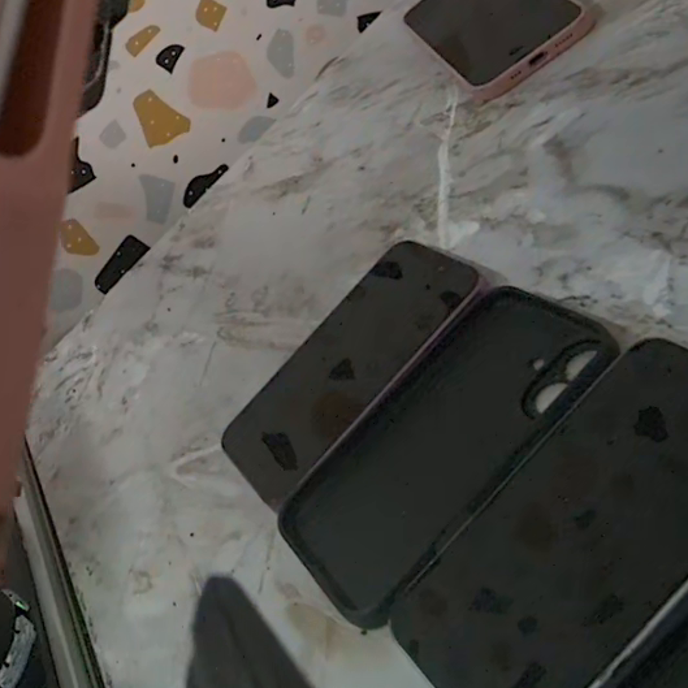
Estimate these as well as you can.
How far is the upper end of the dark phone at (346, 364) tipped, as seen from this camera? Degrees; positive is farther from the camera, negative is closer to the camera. 5
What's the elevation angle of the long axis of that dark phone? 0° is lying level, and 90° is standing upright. 1 degree
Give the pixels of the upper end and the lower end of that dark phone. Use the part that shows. (454, 251) and (241, 475)
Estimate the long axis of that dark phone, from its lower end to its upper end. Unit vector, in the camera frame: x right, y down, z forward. x=0.69, y=-0.72, z=0.09
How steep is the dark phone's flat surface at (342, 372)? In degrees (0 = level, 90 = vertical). 1 degree
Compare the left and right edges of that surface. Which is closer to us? the right edge
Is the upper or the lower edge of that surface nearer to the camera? the lower edge
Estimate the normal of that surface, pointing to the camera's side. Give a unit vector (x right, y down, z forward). x=-0.54, y=-0.60, z=-0.58
